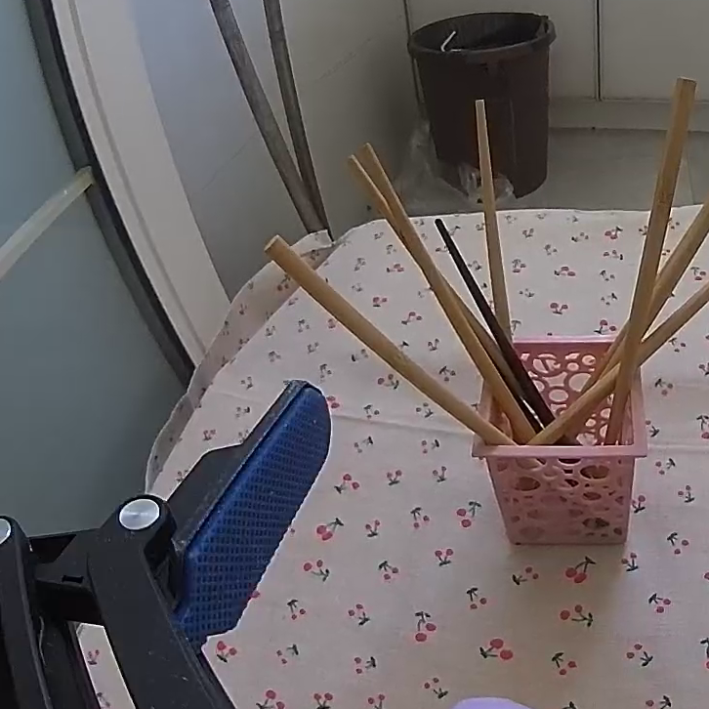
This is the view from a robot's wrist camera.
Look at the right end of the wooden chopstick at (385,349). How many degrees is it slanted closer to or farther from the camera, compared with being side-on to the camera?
26 deg farther from the camera
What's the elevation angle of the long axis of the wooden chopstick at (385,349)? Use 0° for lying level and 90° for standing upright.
58 deg
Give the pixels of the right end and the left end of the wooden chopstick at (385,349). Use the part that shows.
(509,448) and (269,242)
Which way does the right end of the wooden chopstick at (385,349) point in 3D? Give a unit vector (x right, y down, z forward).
[0.71, 0.59, 0.38]
